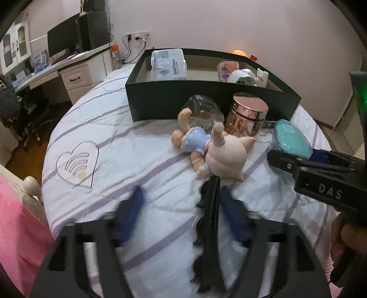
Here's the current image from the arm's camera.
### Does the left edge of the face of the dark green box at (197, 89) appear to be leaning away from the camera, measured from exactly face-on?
no

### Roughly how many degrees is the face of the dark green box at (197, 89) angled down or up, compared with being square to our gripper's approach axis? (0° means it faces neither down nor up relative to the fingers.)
37 deg down

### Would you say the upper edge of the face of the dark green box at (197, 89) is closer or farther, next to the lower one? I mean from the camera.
closer

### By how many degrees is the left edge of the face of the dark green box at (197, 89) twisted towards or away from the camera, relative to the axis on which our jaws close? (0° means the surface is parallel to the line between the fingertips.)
6 deg towards

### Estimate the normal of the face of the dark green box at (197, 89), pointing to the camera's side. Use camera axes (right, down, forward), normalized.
[0.12, 0.78, -0.62]

